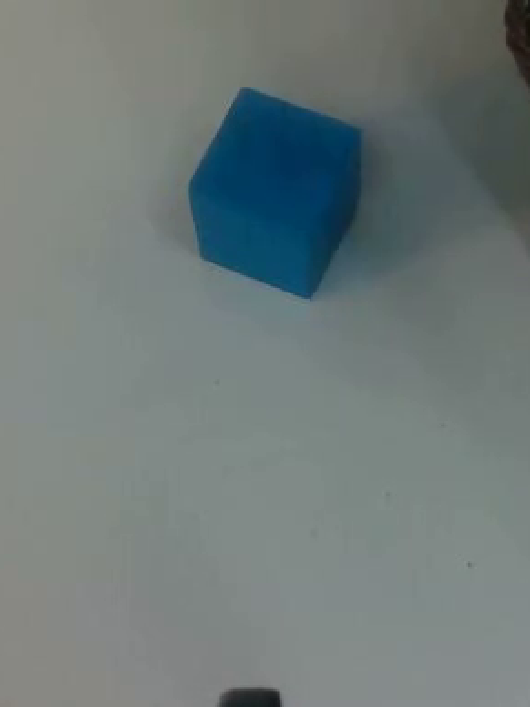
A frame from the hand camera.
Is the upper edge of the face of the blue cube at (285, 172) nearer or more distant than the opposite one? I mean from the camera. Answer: More distant.
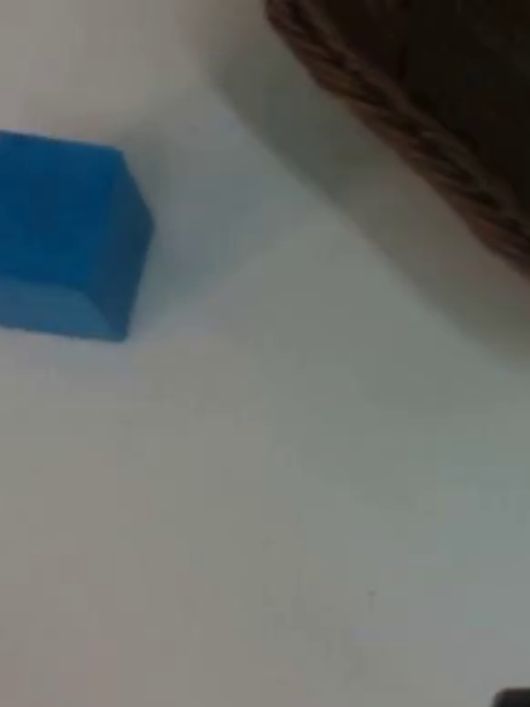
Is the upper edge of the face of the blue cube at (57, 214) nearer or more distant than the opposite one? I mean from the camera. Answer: More distant.
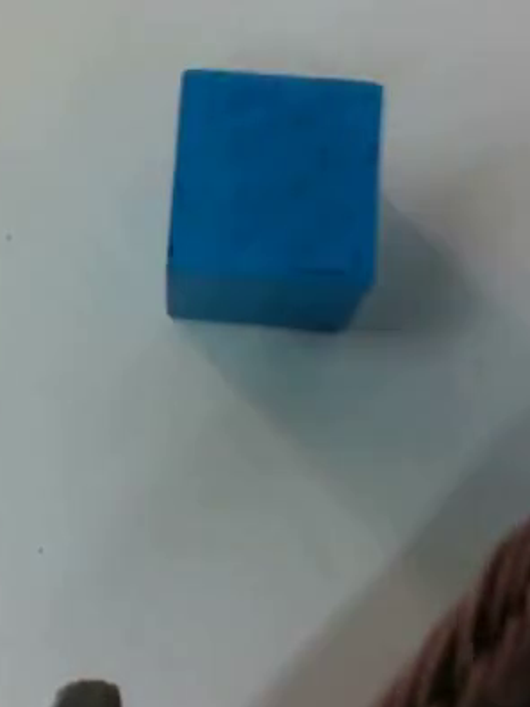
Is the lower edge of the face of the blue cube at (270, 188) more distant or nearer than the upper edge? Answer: Nearer.
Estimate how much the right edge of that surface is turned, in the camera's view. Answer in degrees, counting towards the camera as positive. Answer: -4
